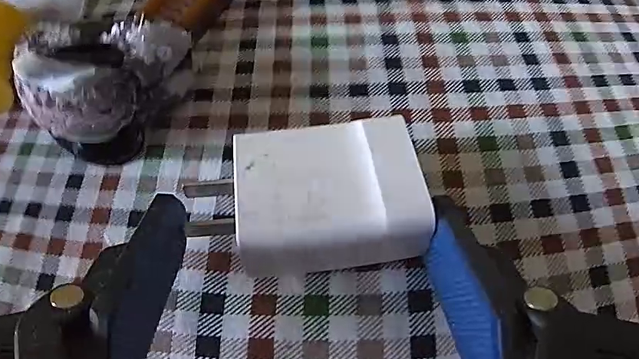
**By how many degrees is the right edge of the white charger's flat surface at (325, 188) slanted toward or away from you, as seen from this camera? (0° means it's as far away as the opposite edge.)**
1° away

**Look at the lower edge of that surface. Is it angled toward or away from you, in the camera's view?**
toward

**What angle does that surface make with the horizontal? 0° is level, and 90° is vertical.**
3°

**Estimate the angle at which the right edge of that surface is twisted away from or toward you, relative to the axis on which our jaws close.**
2° toward

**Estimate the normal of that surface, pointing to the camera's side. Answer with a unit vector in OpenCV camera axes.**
[0.00, -0.51, -0.86]

